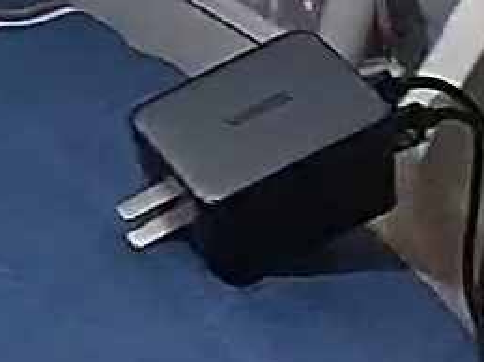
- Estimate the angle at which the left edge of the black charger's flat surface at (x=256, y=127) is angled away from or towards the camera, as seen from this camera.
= Away by 3°
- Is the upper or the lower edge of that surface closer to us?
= Lower
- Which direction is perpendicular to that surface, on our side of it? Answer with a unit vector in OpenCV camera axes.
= [-0.05, -0.58, -0.81]
